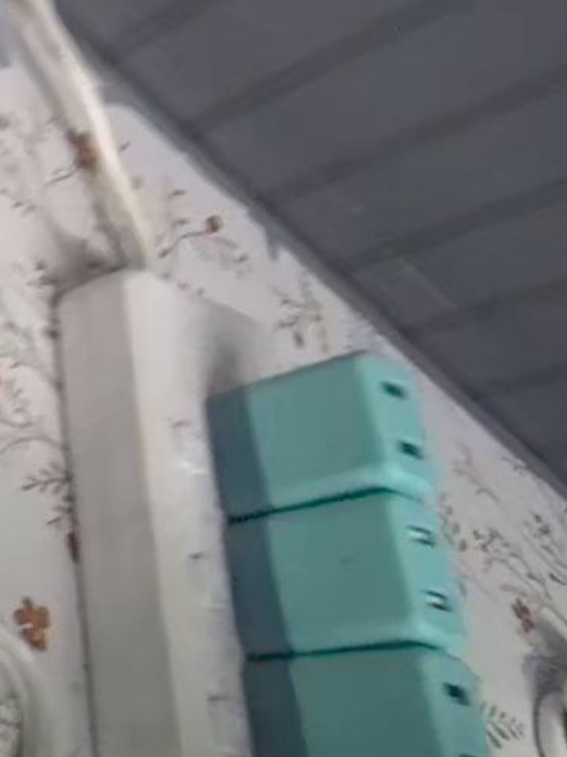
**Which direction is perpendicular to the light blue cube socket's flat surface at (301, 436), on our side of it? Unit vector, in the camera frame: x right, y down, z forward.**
(-0.48, -0.23, -0.84)

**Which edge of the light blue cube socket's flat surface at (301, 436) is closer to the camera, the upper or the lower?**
the lower edge

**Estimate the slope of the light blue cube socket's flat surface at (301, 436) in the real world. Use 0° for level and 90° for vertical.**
89°

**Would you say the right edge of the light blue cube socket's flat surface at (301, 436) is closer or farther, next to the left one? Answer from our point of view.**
closer

